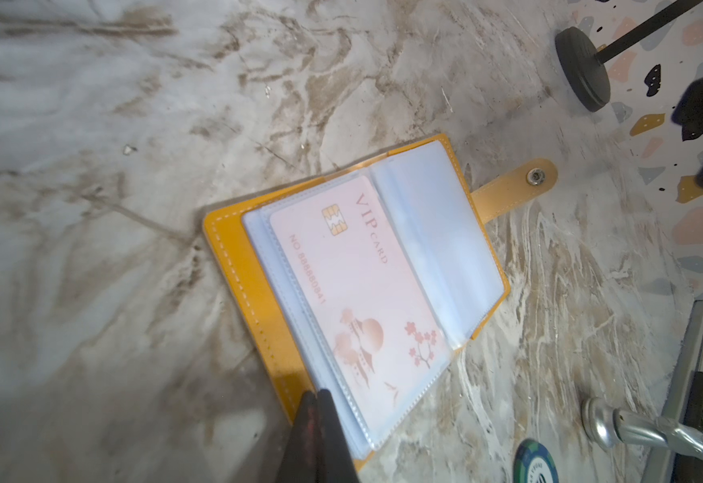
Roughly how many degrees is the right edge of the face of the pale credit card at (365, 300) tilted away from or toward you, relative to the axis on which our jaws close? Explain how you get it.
Normal (right, down, forward): [0.57, -0.25, -0.78]
Line between the fingertips: [0.99, 0.00, 0.14]
Result: 27 degrees away from me
